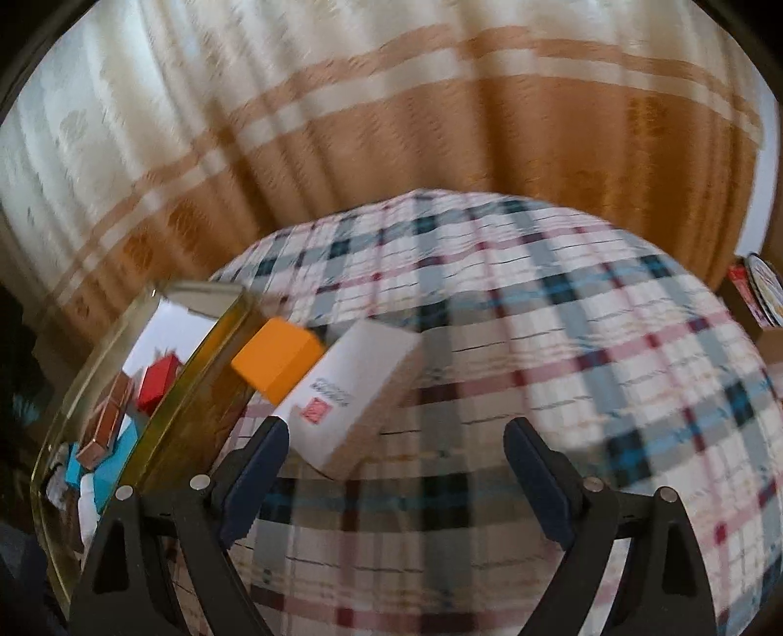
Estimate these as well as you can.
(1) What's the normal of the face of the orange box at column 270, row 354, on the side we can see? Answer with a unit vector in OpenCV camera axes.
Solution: x=-0.25, y=-0.66, z=-0.71
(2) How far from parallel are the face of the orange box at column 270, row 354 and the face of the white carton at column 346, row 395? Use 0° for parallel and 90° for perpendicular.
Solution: 3 degrees
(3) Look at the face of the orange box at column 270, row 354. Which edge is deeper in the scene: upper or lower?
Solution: Upper
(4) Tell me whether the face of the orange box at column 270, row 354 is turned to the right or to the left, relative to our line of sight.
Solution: Left
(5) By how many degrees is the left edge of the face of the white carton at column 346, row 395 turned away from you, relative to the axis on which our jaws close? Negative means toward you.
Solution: 15
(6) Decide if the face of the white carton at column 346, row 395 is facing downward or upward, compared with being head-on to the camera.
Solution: Up
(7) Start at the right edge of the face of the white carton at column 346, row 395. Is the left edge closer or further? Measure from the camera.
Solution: Further
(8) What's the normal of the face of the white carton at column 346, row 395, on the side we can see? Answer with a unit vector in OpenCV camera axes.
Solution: x=-0.26, y=-0.69, z=-0.67
